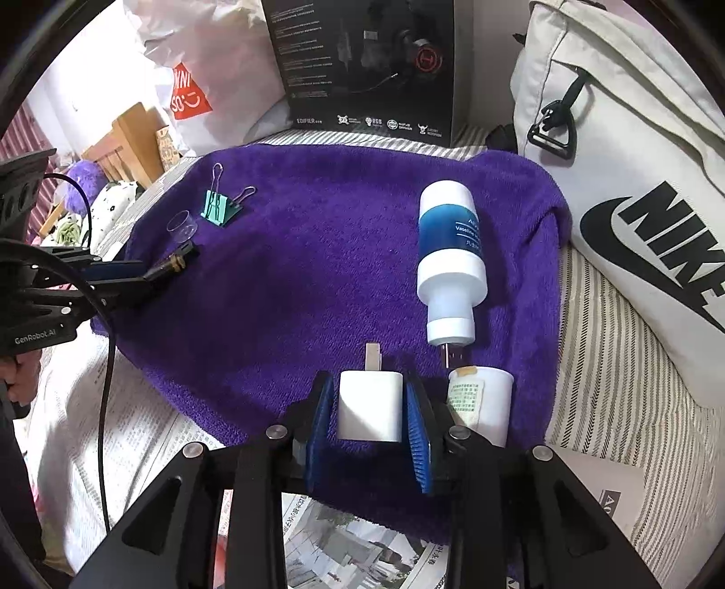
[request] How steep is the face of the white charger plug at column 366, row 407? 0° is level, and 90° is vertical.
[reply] 4°
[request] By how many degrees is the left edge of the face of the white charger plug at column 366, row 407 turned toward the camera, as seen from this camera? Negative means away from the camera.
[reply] -6
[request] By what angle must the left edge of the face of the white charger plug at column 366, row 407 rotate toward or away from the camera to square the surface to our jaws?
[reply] turn it 6° toward the camera
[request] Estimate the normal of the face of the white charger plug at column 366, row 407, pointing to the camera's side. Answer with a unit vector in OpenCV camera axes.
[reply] (-0.12, -0.47, -0.87)
